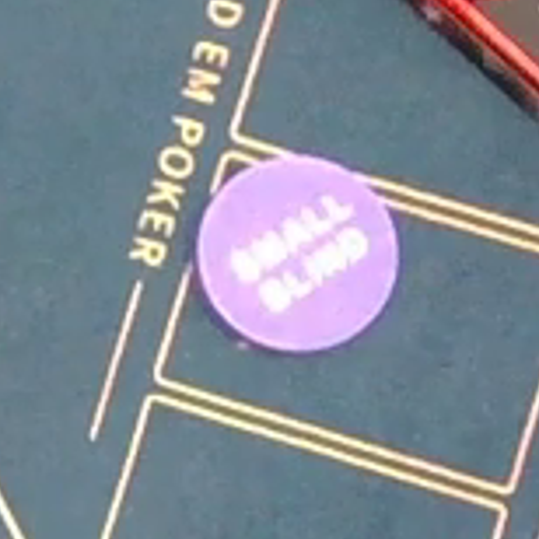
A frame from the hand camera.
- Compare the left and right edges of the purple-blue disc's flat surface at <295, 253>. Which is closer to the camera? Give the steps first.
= Normal (right, down, forward): (0.40, -0.32, -0.86)
Result: Left.
